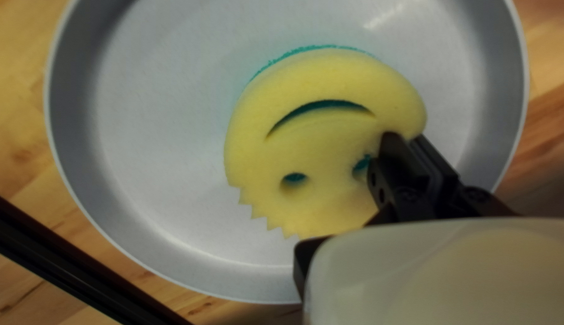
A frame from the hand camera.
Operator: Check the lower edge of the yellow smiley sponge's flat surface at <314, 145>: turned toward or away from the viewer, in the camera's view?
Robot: Away from the viewer
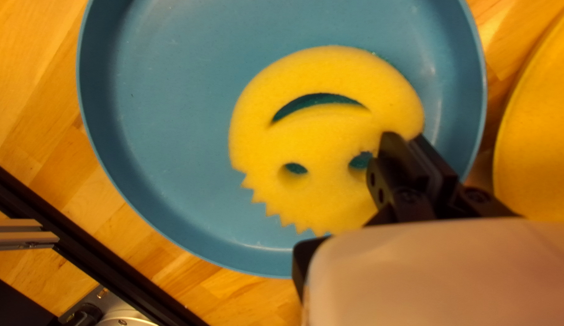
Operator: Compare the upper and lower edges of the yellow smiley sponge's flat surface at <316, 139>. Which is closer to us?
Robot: The upper edge
